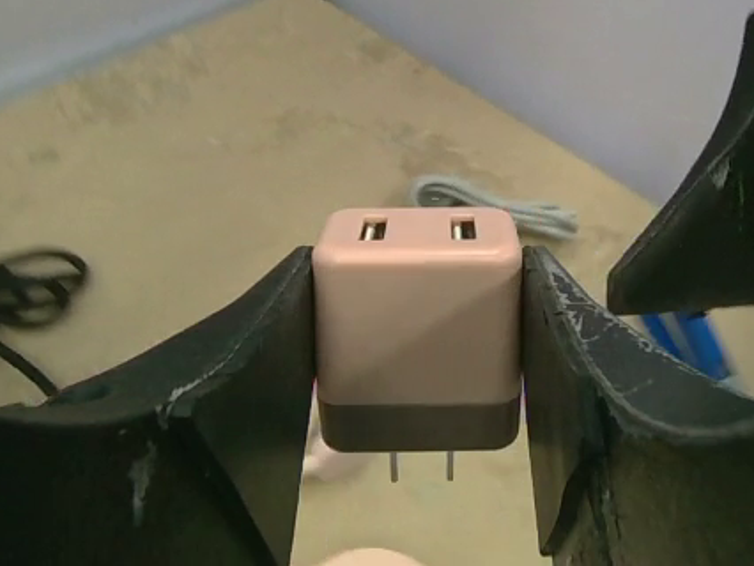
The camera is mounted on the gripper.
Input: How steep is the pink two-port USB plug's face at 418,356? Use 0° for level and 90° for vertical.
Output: 65°
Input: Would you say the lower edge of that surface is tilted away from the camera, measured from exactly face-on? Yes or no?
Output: yes
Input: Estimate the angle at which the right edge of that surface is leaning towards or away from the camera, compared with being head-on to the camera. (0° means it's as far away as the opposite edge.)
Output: towards by 1°
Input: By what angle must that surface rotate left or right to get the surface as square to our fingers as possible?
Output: turn it left by 2°
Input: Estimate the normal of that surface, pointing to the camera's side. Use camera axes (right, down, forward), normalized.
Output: [-0.07, 0.43, -0.90]
